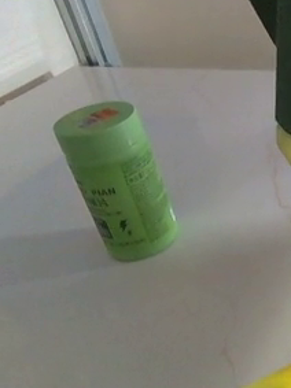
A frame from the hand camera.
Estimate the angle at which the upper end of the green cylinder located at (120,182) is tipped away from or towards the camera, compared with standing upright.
Away by 2°
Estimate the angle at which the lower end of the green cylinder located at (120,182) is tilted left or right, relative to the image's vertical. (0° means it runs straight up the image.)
Right by 23°
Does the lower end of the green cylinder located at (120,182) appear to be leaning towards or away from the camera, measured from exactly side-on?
Away
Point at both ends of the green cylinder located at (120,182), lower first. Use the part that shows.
(152,255) and (87,106)
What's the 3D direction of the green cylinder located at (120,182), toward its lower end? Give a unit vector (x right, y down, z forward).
x=0.32, y=0.82, z=0.48
